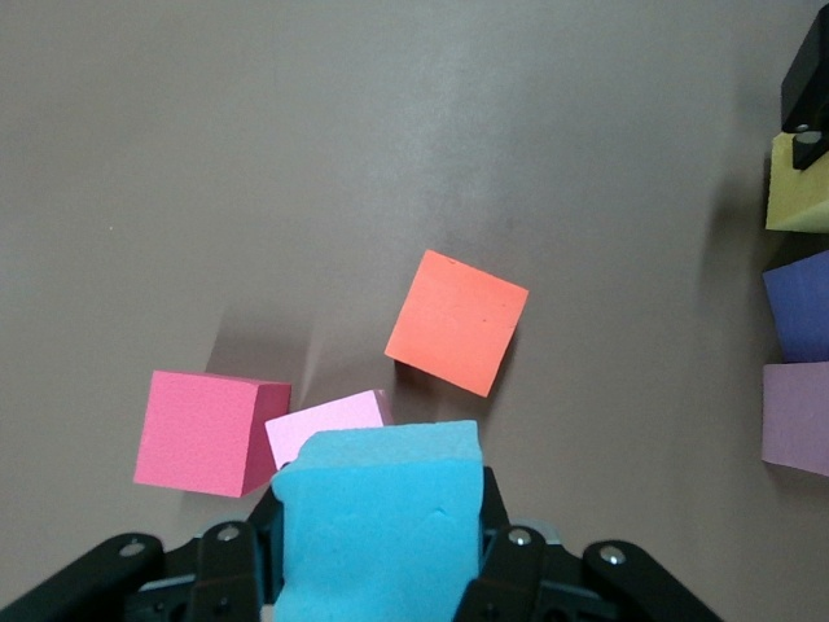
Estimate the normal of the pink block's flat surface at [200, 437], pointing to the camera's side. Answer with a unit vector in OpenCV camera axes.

(-0.06, -0.11, -0.99)

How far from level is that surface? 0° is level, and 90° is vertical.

1 degree

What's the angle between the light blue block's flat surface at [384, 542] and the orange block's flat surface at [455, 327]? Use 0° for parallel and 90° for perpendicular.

5 degrees

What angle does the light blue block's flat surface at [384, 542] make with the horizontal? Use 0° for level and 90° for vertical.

5 degrees

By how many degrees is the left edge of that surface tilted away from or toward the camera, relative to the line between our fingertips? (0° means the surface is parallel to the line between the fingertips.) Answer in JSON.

{"direction": "away", "degrees": 4}

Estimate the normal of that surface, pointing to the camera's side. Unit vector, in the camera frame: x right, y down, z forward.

(-0.07, -0.03, -1.00)

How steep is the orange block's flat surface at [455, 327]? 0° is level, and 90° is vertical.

1 degree

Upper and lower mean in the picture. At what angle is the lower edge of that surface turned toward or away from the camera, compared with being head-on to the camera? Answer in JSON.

{"direction": "toward", "degrees": 5}

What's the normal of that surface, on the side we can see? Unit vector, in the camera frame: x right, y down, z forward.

(-0.06, -0.12, -0.99)

